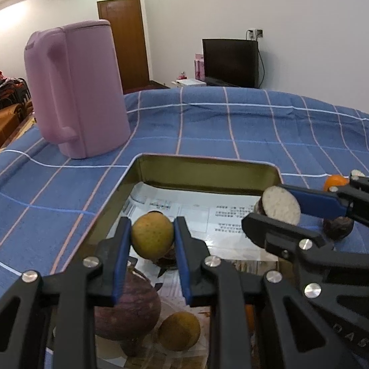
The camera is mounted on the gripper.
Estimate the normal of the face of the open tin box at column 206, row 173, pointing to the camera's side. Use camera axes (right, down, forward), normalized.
(-0.19, 0.67, -0.72)
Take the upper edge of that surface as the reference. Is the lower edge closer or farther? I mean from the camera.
farther
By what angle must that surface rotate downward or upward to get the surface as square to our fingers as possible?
turn it up by 26 deg
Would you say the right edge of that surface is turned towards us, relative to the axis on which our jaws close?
yes
